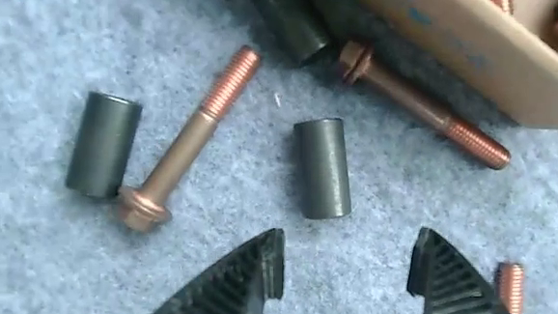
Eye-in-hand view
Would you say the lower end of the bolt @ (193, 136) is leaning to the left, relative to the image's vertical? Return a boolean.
true
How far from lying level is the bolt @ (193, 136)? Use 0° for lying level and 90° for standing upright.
4°
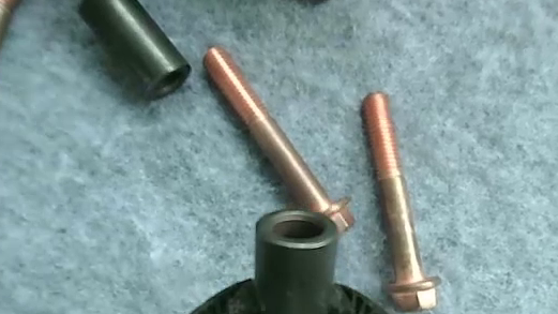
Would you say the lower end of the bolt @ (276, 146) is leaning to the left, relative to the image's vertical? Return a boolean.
false
